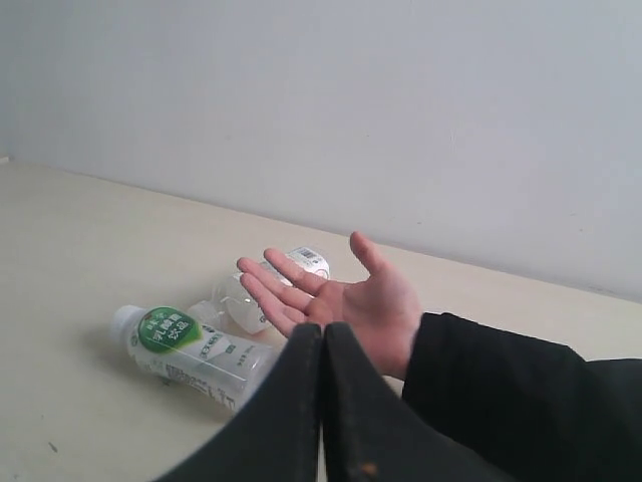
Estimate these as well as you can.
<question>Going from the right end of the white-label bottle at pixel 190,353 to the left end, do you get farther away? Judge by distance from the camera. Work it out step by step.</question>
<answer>Ends: left 113,318; right 263,387
Axis, right to left (right, down, forward): [-0.88, -0.27, 0.38]
Result: Yes</answer>
